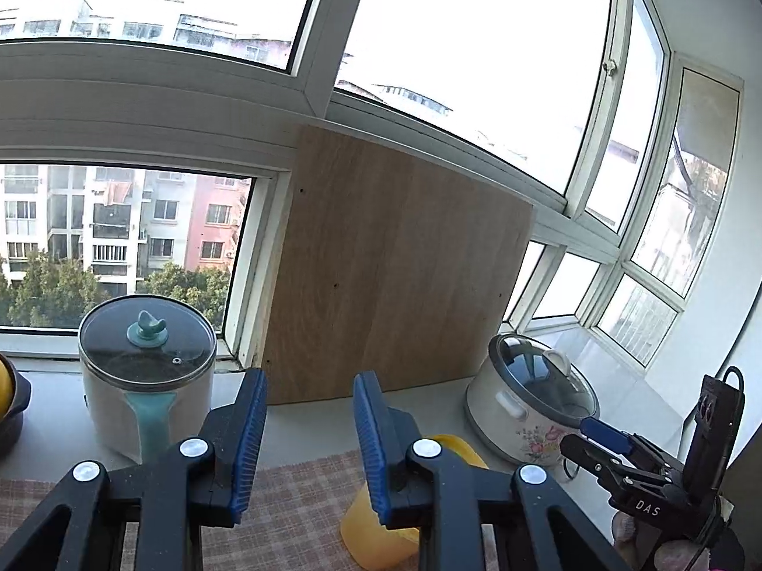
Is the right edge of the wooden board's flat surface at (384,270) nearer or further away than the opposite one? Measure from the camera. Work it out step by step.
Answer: Normal (right, down, forward): (0.56, 0.37, -0.74)
Result: Further away
